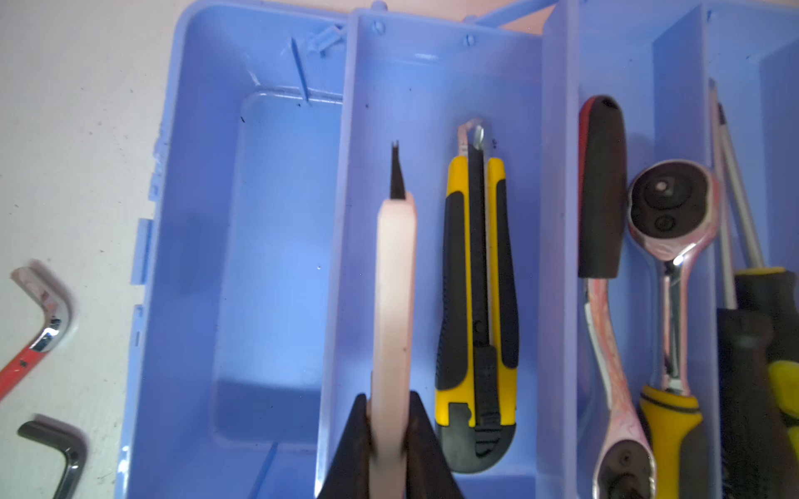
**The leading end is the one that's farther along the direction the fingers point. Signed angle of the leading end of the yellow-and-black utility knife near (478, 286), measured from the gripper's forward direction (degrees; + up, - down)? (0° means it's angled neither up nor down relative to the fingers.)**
56

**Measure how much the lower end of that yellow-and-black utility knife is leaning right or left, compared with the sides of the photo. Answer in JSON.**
{"direction": "right", "degrees": 1}

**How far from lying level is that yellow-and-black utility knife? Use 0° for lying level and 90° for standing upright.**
3°

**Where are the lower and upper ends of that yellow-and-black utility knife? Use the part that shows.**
(481, 478) and (474, 119)

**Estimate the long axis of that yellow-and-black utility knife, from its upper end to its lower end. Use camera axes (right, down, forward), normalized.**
(-0.01, 0.99, -0.12)

